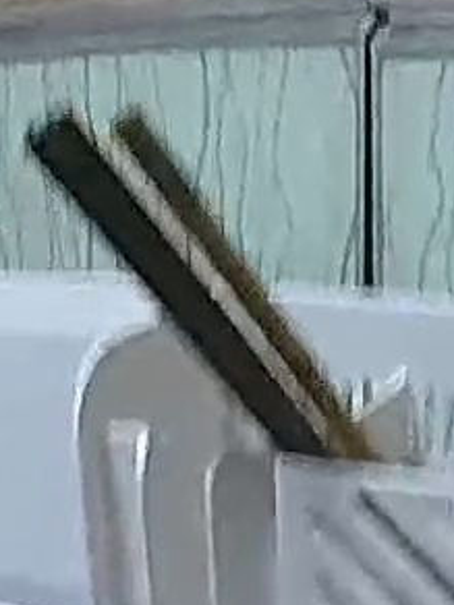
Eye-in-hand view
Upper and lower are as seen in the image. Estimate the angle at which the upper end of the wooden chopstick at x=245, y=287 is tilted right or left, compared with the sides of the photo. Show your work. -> Ends: upper x=119, y=115; lower x=367, y=463
Result: Left by 35 degrees.
